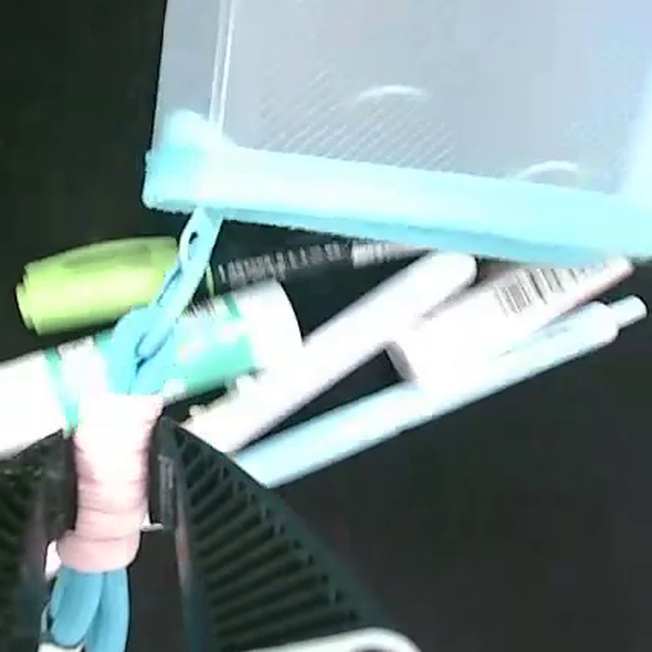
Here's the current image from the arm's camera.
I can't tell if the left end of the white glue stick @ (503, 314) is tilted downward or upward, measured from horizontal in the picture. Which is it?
Downward
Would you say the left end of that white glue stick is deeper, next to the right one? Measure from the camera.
No
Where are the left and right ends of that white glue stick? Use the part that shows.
(394, 364) and (626, 258)
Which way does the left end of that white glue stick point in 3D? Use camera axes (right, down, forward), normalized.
[-0.88, 0.41, -0.23]
